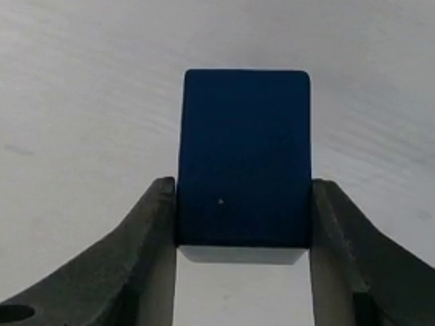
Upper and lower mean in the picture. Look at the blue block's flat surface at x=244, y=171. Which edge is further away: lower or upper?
upper

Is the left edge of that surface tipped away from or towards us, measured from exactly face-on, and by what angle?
1° away

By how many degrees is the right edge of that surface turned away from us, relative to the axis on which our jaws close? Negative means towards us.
0

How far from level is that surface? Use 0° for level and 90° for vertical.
33°

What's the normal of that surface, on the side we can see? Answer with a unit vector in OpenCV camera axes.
x=-0.05, y=-0.20, z=-0.98

